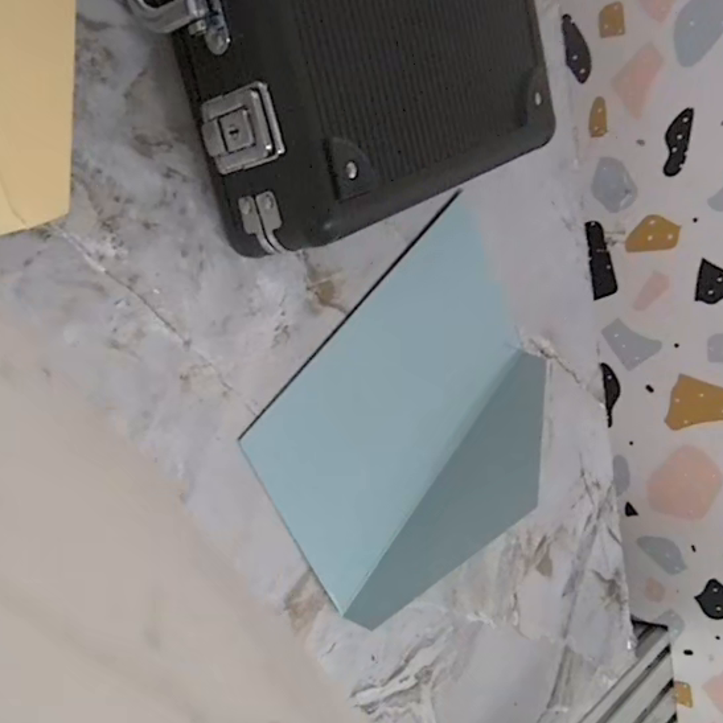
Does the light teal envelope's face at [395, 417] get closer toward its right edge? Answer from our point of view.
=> no
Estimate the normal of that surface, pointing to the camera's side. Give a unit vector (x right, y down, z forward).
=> x=0.73, y=-0.02, z=-0.68
